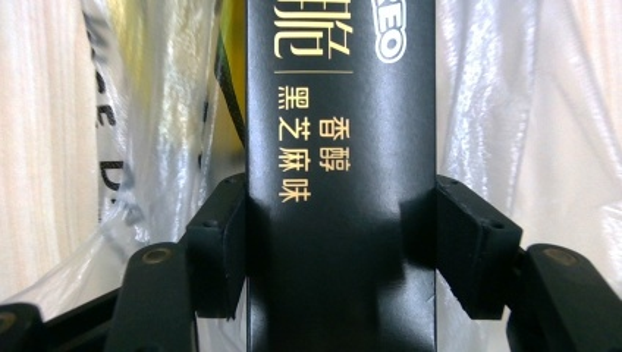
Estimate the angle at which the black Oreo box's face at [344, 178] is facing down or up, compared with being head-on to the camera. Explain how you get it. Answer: Normal (right, down, forward): [0.03, 0.00, -1.00]
Result: 1 degree down
